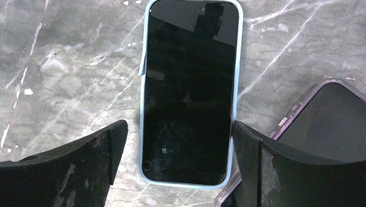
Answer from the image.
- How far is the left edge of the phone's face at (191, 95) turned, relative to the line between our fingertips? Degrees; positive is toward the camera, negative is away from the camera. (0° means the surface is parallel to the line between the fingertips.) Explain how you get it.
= Normal (right, down, forward): (-0.09, 0.05, -0.99)
Line between the fingertips: (1.00, 0.00, -0.02)
Result: -4
